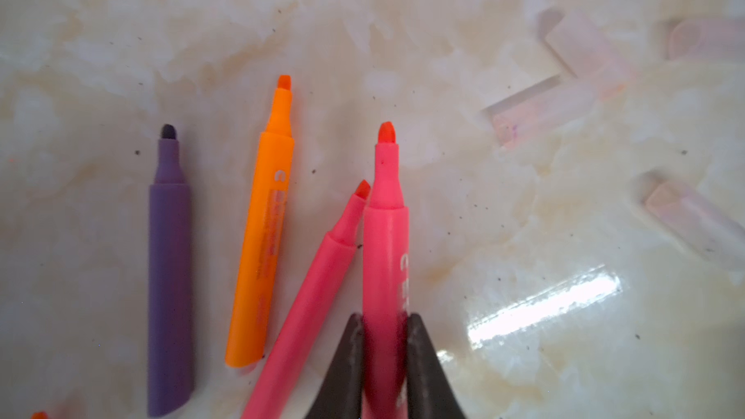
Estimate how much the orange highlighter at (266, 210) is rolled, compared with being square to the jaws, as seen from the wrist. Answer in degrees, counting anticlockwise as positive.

-9

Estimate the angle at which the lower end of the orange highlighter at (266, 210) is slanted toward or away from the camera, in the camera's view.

Away from the camera by 8 deg

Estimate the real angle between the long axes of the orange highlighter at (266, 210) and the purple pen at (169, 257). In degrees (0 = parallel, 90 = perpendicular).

10 deg

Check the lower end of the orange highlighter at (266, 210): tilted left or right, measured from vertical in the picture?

Left

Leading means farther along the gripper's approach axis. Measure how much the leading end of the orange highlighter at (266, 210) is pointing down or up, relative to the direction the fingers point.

Up by 60 deg

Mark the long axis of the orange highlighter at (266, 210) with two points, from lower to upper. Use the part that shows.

(242, 367) and (286, 75)

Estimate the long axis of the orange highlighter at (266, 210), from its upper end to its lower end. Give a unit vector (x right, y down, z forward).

(-0.13, 0.99, 0.07)

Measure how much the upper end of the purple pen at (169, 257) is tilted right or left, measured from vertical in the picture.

0 deg

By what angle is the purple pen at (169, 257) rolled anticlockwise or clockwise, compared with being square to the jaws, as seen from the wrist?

Anticlockwise by 3 deg

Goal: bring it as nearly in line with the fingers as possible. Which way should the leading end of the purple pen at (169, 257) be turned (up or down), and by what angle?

Turn it down by 60 deg

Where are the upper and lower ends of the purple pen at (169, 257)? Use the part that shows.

(169, 124) and (169, 412)

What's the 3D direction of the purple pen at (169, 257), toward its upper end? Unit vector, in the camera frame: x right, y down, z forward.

(-0.04, -1.00, -0.07)

